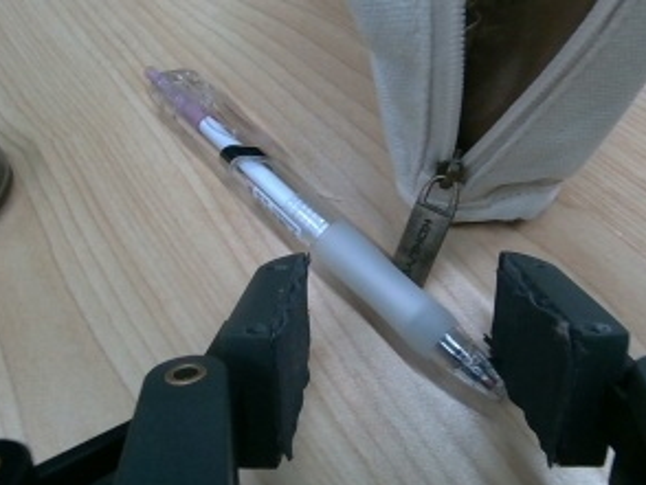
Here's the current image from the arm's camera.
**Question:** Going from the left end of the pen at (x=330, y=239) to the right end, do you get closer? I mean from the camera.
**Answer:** yes

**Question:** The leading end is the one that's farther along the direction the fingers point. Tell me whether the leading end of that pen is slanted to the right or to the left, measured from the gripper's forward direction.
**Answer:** to the left

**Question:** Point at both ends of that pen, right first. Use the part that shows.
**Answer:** (x=498, y=399) and (x=149, y=67)

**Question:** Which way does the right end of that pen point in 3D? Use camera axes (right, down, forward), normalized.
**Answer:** x=0.61, y=0.59, z=-0.53

